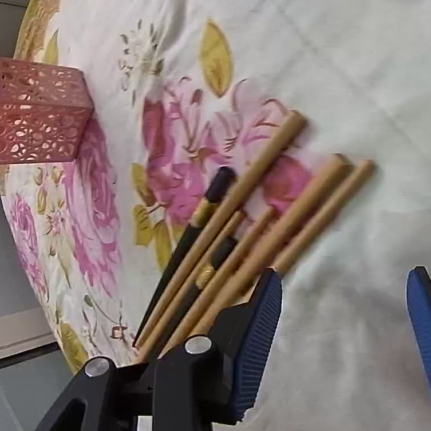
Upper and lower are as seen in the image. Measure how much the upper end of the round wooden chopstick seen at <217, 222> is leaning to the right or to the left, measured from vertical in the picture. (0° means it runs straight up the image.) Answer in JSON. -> {"direction": "right", "degrees": 36}
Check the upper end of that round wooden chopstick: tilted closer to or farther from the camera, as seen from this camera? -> closer
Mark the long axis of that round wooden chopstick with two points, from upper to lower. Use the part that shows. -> <301, 114> and <142, 335>
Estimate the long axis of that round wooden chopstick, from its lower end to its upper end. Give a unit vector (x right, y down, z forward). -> [0.48, -0.65, -0.59]
